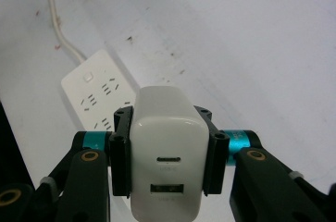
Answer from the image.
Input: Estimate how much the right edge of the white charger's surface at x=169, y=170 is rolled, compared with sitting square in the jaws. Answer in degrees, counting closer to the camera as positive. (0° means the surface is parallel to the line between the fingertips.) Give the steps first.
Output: Normal (right, down, forward): (0.12, 0.29, -0.95)
Line between the fingertips: (0.99, 0.01, 0.15)
Result: 1
